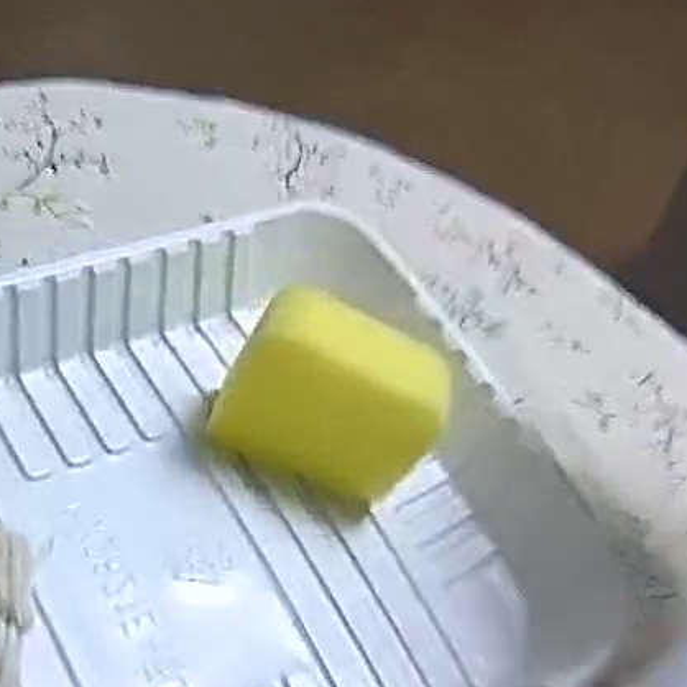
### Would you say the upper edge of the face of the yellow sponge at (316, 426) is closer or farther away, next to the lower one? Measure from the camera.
Closer.

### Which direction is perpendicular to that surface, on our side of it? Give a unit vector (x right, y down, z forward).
(-0.07, 0.58, -0.81)

